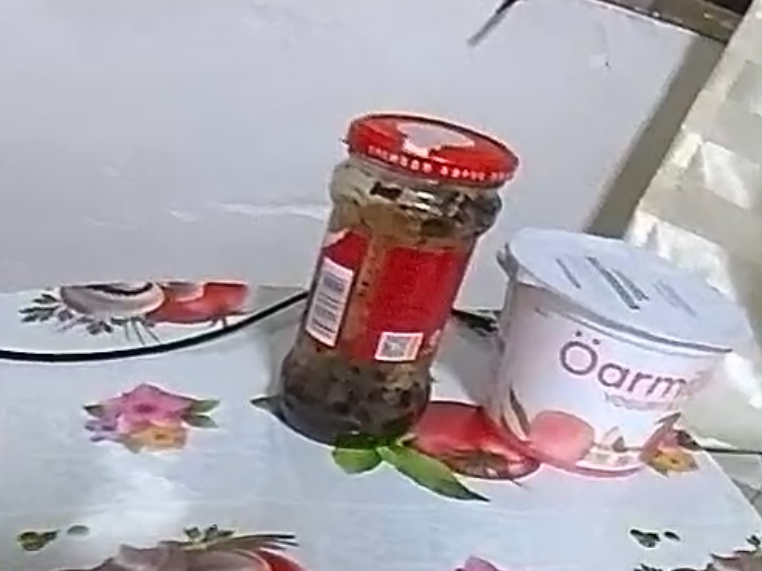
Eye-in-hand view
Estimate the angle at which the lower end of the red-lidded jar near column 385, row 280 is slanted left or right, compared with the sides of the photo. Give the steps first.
Ends: lower column 337, row 446; upper column 442, row 119
Result: left by 18 degrees
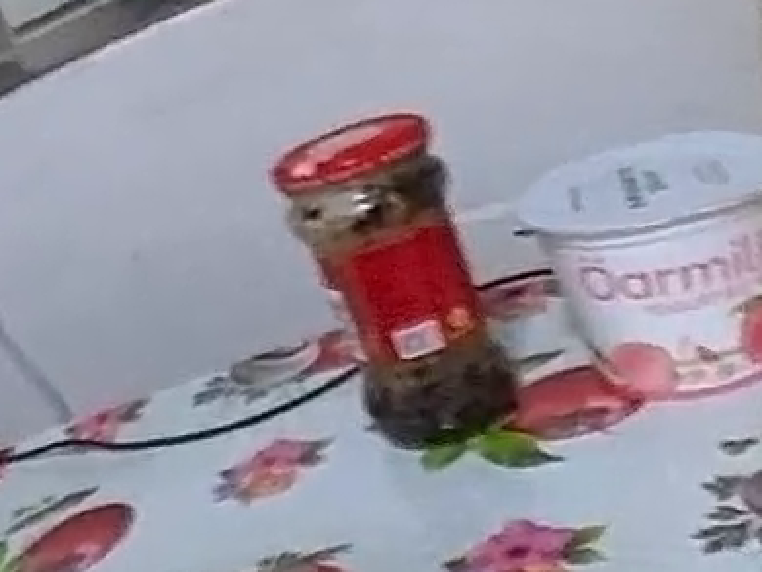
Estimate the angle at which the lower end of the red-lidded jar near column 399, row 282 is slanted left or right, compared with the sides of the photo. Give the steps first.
Ends: lower column 458, row 438; upper column 339, row 127
Result: right by 21 degrees
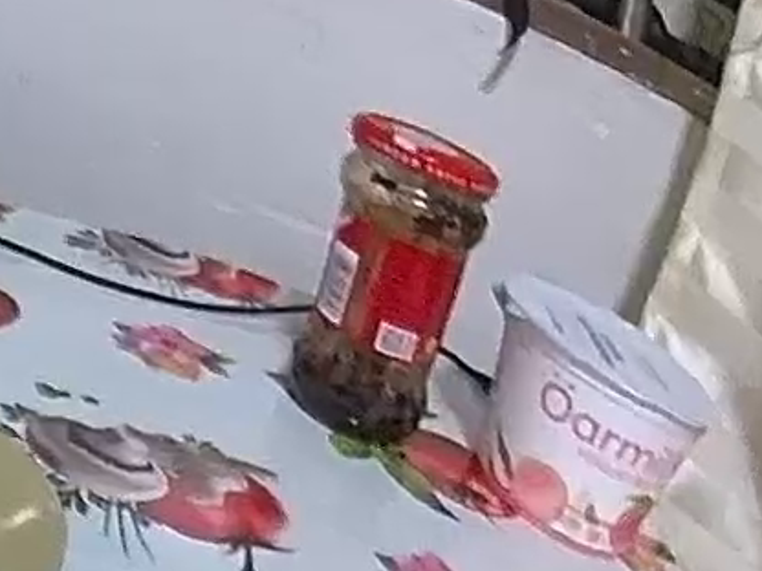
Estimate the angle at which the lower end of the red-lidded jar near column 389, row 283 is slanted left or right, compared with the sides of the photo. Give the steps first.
Ends: lower column 343, row 435; upper column 427, row 129
Result: left by 15 degrees
